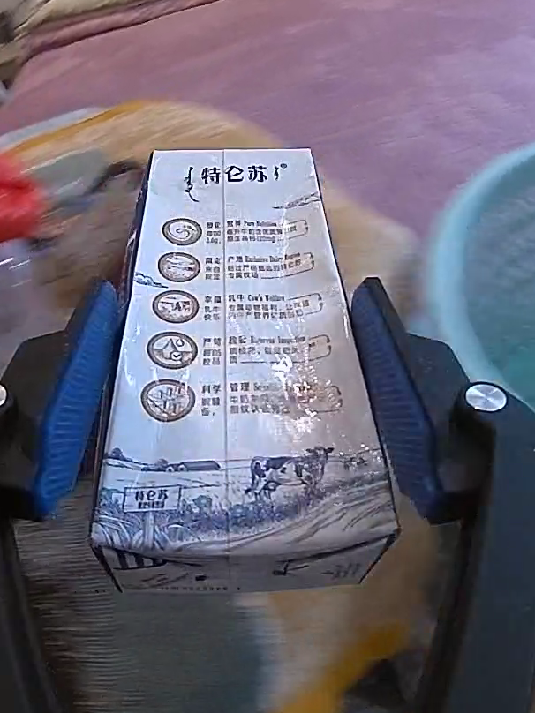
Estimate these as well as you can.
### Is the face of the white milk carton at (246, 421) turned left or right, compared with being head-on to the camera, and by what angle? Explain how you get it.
Normal (right, down, forward): x=0.10, y=-0.62, z=-0.78
Result: right by 5°

